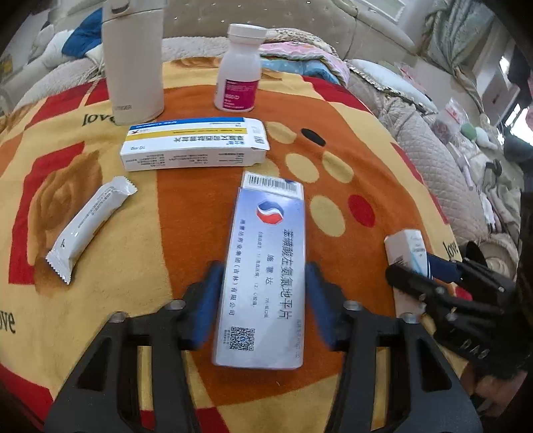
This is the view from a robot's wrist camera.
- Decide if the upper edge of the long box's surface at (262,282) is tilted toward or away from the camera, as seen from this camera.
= away from the camera
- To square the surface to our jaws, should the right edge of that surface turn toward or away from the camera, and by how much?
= turn it toward the camera by 11 deg
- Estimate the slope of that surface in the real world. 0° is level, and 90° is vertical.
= 1 deg
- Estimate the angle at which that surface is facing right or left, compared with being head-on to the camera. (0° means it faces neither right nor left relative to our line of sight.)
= right by 11 deg
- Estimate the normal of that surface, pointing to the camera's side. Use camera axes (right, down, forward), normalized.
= [0.21, -0.50, -0.84]
